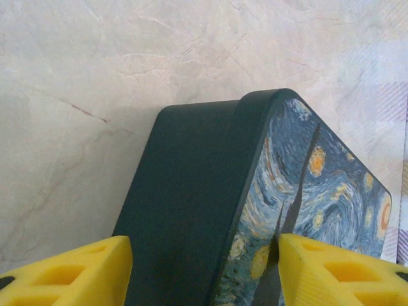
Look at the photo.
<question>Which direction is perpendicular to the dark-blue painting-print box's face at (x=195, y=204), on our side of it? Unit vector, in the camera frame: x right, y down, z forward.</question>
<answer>[-0.71, -0.34, -0.61]</answer>
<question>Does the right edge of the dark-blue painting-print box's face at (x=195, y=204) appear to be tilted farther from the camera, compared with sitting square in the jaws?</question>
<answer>No.</answer>
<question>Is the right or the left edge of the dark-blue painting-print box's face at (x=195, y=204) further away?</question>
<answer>Left.</answer>
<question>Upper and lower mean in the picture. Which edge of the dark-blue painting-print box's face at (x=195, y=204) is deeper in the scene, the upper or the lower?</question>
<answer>Upper.</answer>
